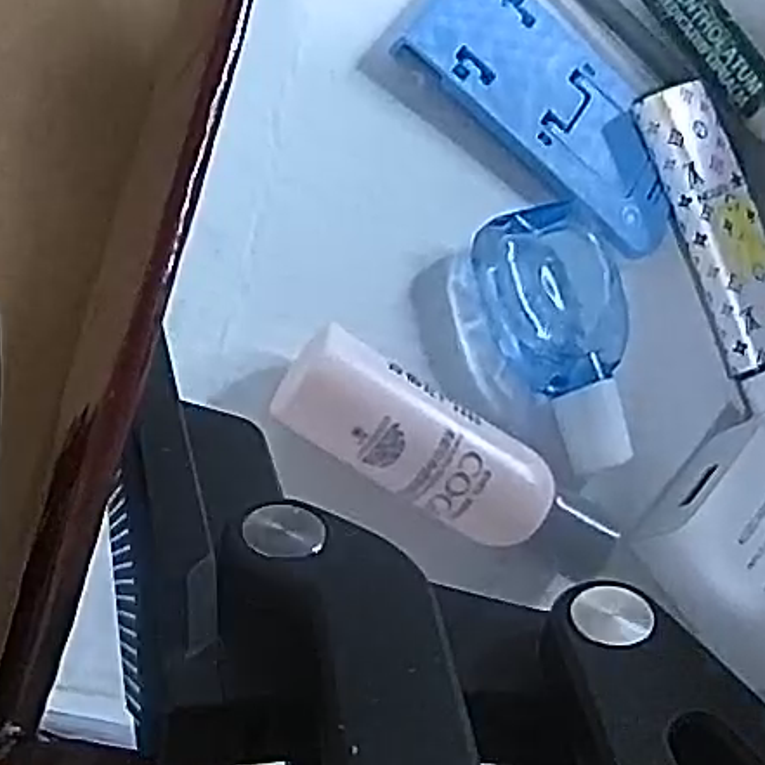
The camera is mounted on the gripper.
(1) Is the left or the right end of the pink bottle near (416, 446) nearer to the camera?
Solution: Left
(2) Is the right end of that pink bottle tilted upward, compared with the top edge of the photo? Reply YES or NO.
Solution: NO
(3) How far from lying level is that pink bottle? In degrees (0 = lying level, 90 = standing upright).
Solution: 1 degree
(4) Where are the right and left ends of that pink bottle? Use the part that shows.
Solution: (544, 525) and (289, 364)
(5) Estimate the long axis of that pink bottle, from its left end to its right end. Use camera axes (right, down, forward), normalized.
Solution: (0.82, 0.53, 0.23)
